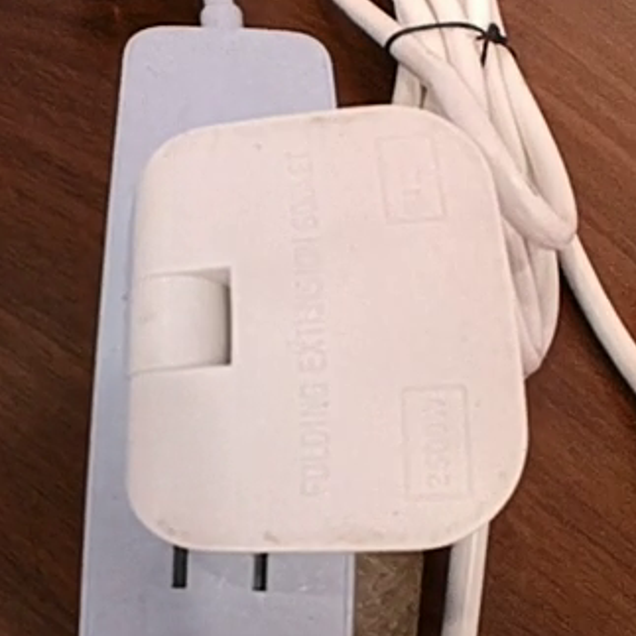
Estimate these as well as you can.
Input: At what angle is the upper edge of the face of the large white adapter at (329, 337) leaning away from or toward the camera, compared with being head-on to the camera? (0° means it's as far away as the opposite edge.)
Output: 16° away from the camera
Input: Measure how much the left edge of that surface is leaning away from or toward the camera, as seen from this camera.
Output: 6° away from the camera
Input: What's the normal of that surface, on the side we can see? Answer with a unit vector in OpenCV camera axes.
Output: [-0.12, -0.31, -0.94]
